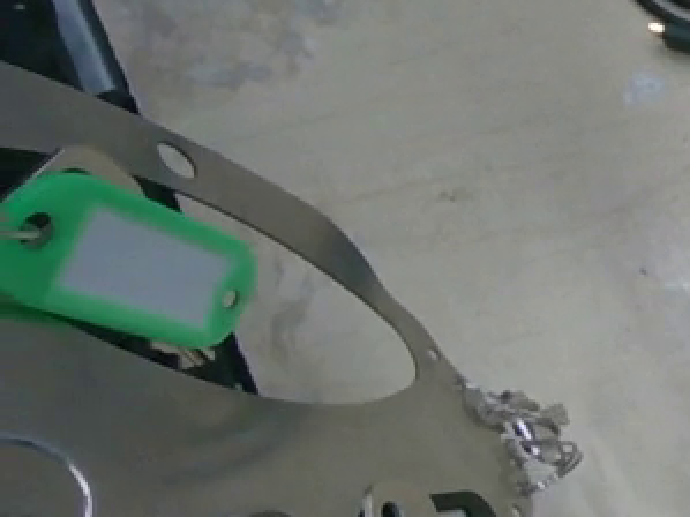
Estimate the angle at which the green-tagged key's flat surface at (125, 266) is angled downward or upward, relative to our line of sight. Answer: 6 deg down
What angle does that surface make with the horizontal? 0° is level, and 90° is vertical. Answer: 77 deg
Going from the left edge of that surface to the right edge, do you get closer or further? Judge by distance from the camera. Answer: Further
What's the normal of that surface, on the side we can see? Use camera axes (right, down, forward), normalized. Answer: [0.72, 0.07, -0.69]
